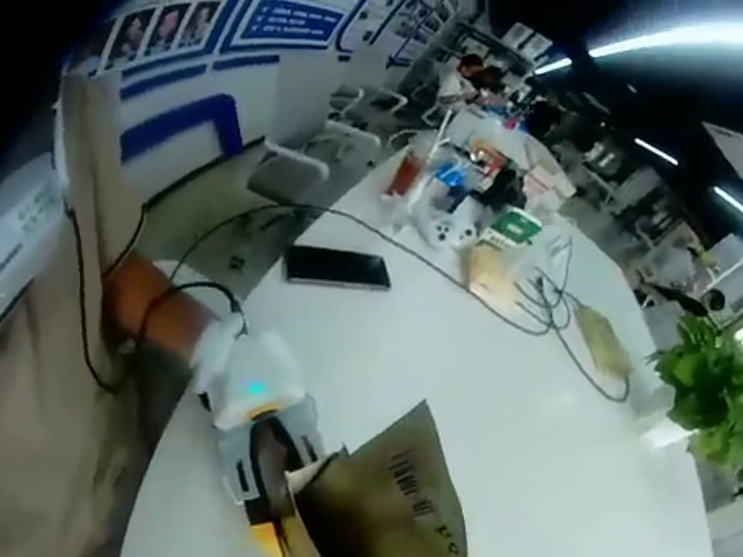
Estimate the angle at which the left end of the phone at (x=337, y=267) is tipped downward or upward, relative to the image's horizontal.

Upward by 7°

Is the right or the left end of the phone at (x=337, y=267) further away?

The right end

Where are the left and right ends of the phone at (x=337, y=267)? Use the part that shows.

(x=283, y=261) and (x=392, y=275)

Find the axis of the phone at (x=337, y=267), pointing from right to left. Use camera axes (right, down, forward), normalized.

[-0.91, -0.14, -0.38]

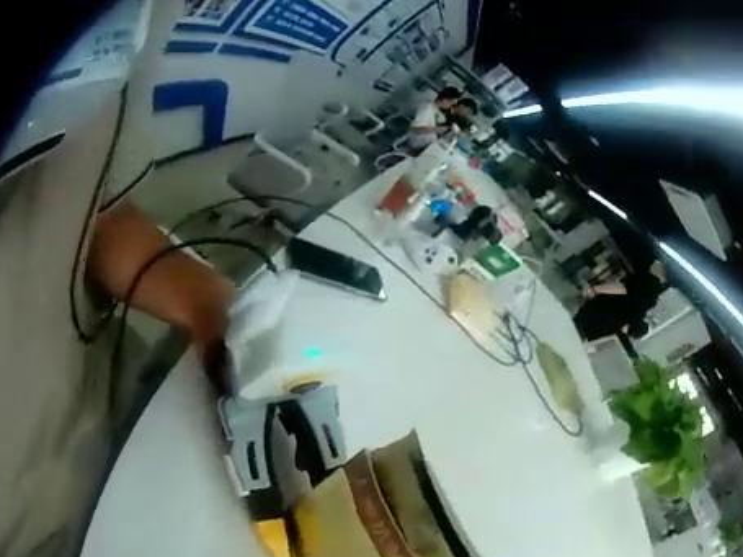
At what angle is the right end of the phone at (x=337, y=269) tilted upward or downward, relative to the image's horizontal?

Downward by 20°

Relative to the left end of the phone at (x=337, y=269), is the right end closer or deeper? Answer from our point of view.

Deeper

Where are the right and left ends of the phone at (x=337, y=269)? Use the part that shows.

(x=390, y=289) and (x=285, y=250)

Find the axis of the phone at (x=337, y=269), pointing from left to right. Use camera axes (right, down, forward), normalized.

[0.80, 0.34, 0.50]

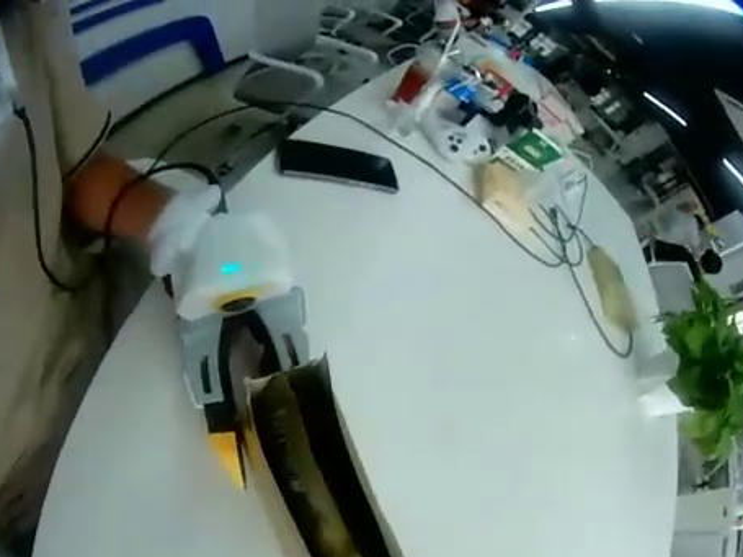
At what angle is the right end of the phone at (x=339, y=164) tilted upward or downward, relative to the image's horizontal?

Downward by 12°

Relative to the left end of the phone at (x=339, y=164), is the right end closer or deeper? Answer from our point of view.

Deeper

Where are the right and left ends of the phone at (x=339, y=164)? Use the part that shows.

(x=401, y=180) and (x=276, y=153)

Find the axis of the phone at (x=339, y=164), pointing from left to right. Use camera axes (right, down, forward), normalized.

[0.90, 0.14, 0.41]

